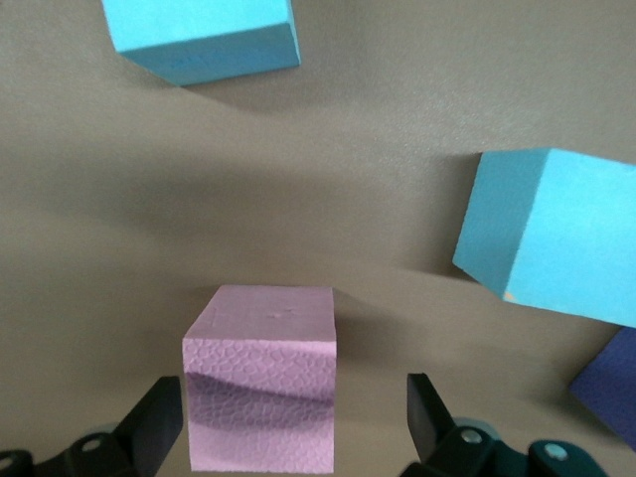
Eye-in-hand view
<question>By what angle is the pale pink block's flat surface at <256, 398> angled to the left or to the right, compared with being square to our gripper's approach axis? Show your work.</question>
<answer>Normal (right, down, forward): x=-0.03, y=0.18, z=-0.98
Fingers: x=0.00, y=-0.11, z=0.99
Result: to the left by 2°</answer>
